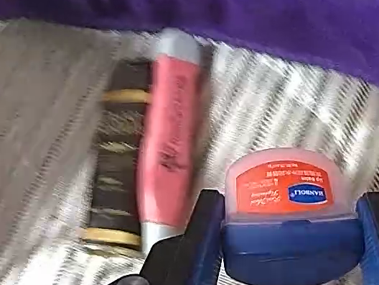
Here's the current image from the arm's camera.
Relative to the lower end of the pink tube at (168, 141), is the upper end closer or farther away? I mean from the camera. farther away
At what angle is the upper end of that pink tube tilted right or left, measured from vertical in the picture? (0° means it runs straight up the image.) right by 6°
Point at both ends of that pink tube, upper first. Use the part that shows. (183, 30) and (158, 251)
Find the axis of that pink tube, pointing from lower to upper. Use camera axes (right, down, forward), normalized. [0.09, -0.94, 0.33]
